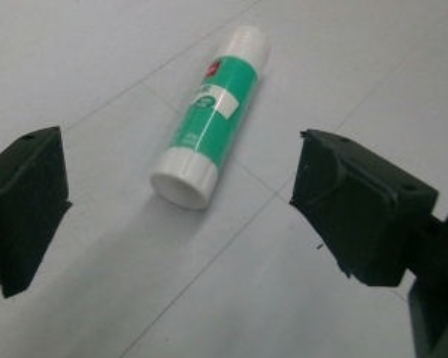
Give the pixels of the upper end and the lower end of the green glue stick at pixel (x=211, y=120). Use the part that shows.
(x=255, y=27) and (x=173, y=202)
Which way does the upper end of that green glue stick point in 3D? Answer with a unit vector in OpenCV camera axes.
x=0.32, y=-0.81, z=0.50
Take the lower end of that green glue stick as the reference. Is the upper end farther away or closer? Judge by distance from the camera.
Farther away
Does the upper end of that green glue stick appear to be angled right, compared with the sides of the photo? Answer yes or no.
Yes
